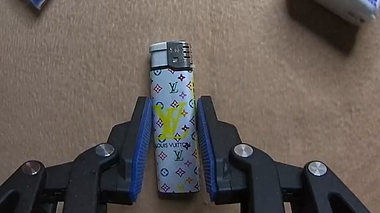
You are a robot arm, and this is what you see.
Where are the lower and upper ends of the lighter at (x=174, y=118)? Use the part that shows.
(x=179, y=195) and (x=169, y=41)
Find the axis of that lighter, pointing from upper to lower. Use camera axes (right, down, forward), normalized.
[0.08, 1.00, 0.00]
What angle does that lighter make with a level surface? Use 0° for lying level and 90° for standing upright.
1°.
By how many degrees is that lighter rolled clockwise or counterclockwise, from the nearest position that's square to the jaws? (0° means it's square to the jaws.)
Counterclockwise by 5°.
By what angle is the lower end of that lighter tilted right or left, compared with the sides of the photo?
Right by 4°.
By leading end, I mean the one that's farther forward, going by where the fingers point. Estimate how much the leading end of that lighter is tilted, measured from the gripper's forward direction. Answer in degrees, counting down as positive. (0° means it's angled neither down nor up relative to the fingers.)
-59
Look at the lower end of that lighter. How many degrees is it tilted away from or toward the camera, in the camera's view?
Away from the camera by 3°.
